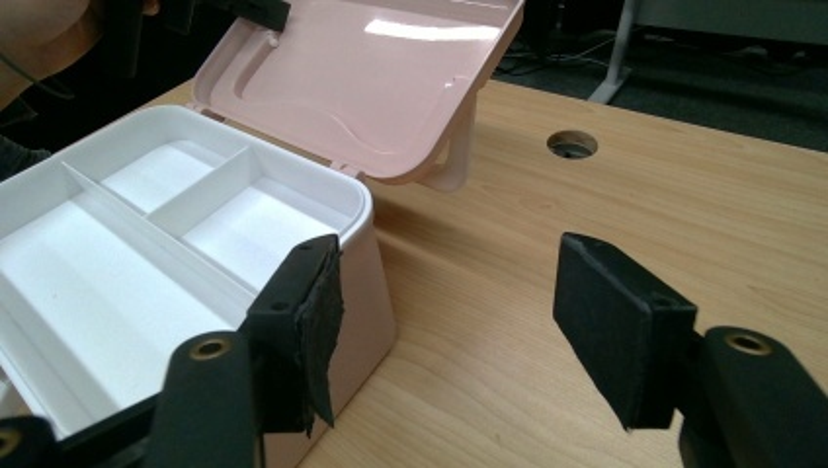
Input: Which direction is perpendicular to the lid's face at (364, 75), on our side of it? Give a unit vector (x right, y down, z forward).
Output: [-0.31, -0.36, -0.88]
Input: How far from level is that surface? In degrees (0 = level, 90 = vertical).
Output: 23 deg
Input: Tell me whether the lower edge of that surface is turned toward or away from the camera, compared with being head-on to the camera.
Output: Toward
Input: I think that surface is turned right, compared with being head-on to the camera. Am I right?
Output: Nope
